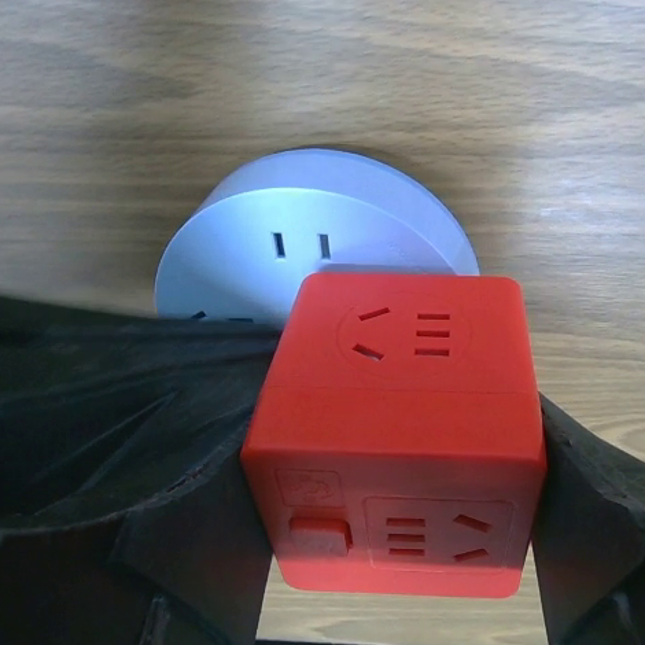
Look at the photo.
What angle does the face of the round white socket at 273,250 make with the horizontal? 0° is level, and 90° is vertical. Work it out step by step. Normal (right, down, forward): [-0.19, 0.57, -0.80]
Up: [-0.18, 0.54, -0.82]
Result: 2°
